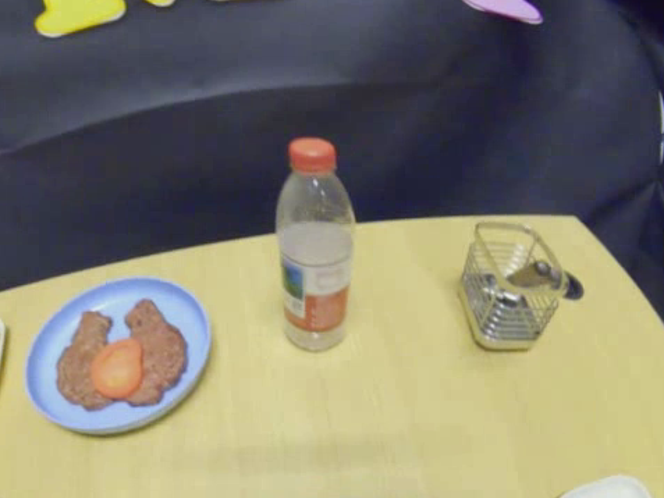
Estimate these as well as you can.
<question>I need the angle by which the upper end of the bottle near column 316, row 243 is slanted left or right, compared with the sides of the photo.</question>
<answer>2° left.</answer>
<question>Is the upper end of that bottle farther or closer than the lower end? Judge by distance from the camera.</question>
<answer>Closer.</answer>
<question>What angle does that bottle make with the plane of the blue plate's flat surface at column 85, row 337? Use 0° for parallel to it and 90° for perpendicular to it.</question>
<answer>81°.</answer>
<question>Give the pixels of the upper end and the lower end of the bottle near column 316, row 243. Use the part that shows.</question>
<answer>column 308, row 138 and column 315, row 350</answer>
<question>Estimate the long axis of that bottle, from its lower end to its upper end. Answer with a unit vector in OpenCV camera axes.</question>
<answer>(0.03, -0.86, -0.52)</answer>
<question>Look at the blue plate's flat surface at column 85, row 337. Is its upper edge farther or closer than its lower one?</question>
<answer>Farther.</answer>
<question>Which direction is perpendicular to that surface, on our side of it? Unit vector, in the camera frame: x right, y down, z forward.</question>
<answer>(0.02, -0.76, -0.64)</answer>
